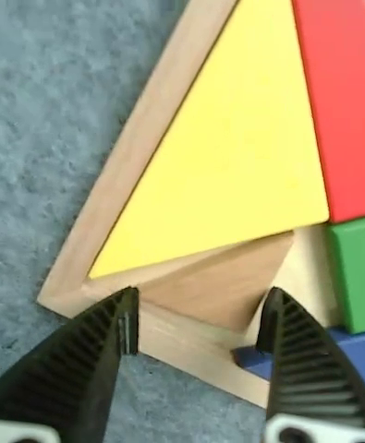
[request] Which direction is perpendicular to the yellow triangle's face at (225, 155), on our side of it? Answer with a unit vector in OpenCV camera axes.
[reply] [0.00, 0.33, -0.94]
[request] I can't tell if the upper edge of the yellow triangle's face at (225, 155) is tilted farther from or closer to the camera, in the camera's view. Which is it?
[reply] closer
